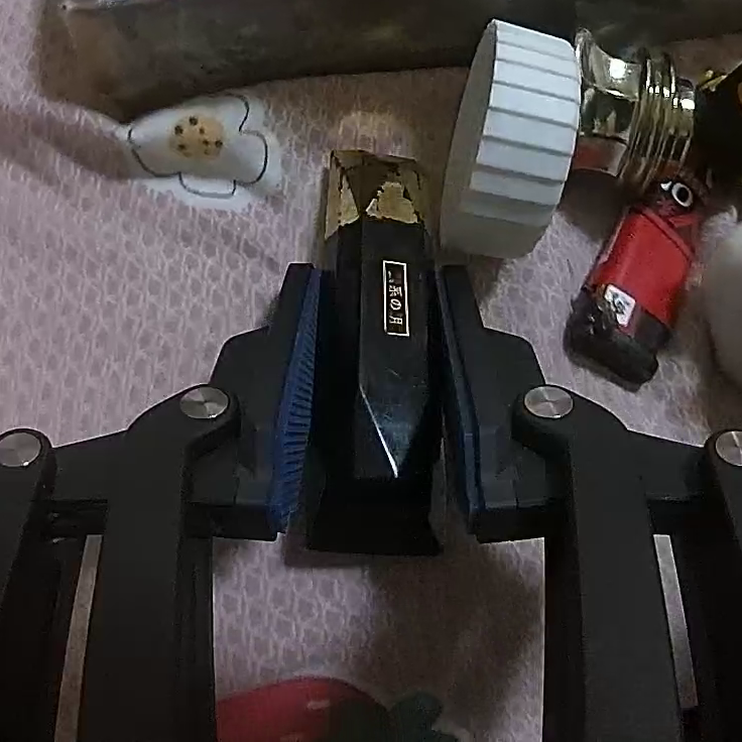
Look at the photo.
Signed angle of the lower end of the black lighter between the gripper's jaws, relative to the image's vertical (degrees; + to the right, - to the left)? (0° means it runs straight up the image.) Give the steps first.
Ends: lower (372, 554); upper (375, 150)
Result: 0

